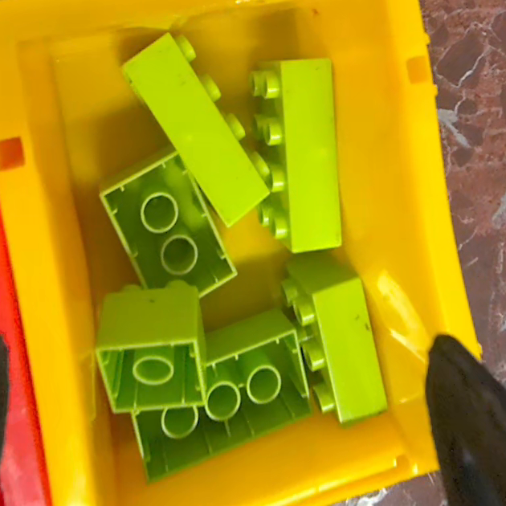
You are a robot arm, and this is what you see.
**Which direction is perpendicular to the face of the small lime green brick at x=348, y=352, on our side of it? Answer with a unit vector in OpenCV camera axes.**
(0.23, 0.31, -0.92)

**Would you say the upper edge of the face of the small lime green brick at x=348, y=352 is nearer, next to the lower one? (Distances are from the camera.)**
yep

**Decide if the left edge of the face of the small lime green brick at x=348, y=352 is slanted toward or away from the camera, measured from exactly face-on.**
toward the camera

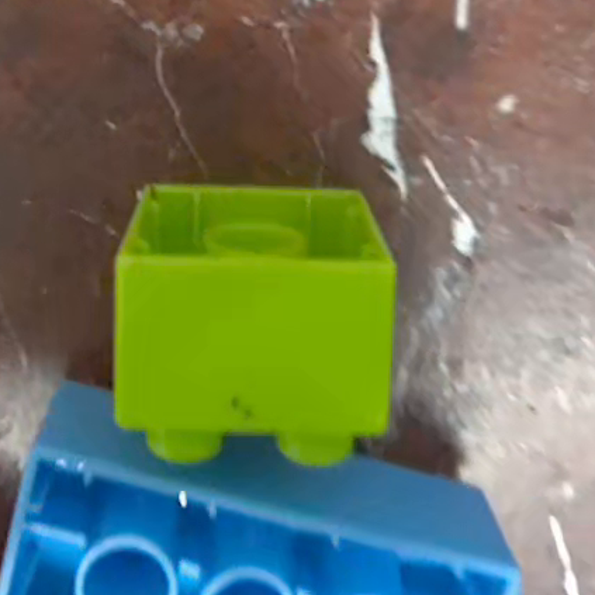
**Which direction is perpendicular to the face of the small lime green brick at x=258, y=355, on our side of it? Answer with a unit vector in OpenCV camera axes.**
(0.05, 0.33, -0.94)

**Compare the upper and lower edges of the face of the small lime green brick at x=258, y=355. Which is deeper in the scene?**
the lower edge

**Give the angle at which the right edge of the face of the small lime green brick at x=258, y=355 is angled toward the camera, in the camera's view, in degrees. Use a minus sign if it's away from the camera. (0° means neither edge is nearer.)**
-1

